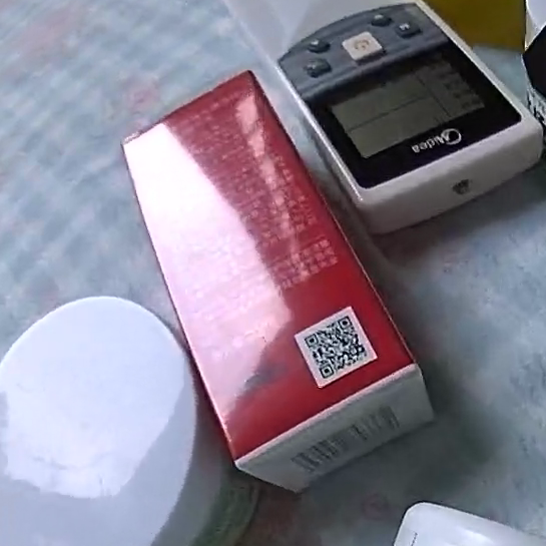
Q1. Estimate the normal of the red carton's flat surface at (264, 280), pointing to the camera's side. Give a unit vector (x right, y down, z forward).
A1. x=-0.26, y=-0.46, z=-0.85

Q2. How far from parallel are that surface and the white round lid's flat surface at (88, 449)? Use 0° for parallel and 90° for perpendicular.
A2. 2 deg

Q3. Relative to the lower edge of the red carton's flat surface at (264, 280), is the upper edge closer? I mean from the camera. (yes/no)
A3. No

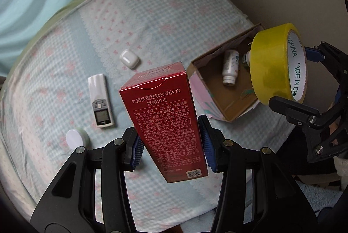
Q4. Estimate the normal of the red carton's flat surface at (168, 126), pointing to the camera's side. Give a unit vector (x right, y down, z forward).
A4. x=0.02, y=0.53, z=-0.85

